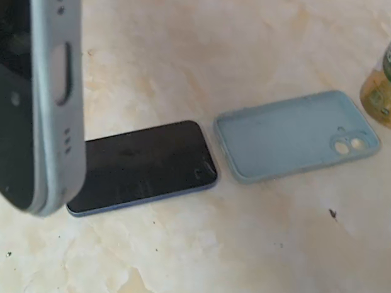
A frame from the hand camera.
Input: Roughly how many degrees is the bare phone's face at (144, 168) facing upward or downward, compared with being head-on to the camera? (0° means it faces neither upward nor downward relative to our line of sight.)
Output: 30 deg upward
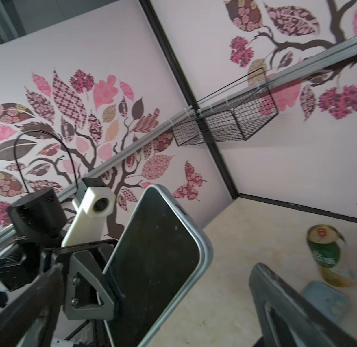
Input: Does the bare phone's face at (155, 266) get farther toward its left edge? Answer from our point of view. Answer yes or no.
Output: yes
